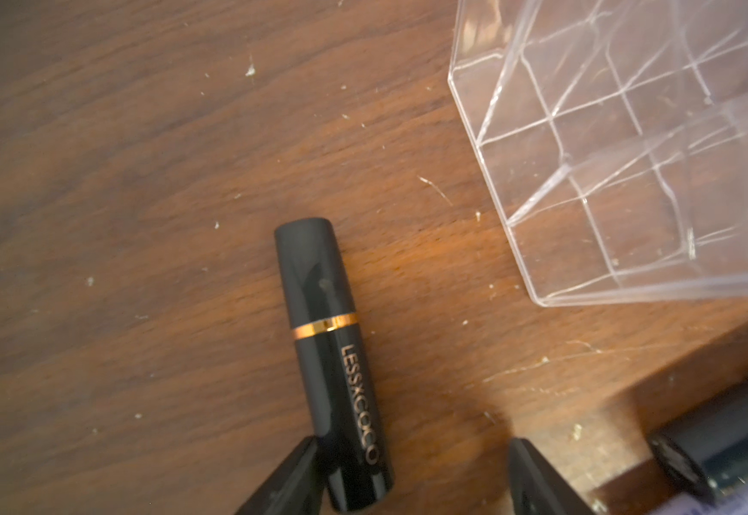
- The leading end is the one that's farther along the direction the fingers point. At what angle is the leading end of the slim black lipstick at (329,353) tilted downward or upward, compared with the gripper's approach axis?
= Up by 55°
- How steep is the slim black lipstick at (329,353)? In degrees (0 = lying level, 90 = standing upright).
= 2°
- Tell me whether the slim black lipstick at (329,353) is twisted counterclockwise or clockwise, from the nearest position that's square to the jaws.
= CCW
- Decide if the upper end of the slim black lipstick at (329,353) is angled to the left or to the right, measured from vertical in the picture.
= Left
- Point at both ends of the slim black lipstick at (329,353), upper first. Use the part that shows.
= (298,220) and (366,507)
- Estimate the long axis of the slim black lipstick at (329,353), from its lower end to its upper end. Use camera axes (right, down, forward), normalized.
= (-0.26, -0.93, 0.24)
